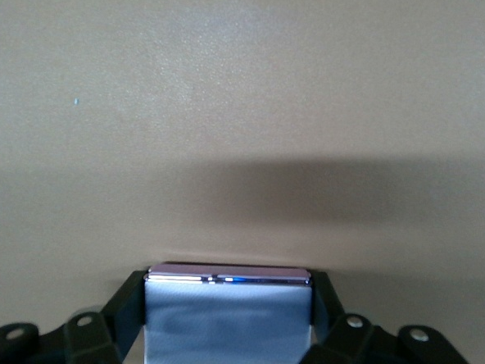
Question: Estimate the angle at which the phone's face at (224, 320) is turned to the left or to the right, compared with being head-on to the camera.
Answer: 6 deg to the left

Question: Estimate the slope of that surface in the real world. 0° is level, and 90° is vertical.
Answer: 2 deg

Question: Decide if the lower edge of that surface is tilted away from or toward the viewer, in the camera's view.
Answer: Away from the viewer

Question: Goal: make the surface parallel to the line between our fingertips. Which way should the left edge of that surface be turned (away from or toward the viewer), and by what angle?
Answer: Turn it 1 deg toward the viewer

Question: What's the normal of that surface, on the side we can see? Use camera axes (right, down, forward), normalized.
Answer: (-0.04, 0.14, -0.99)

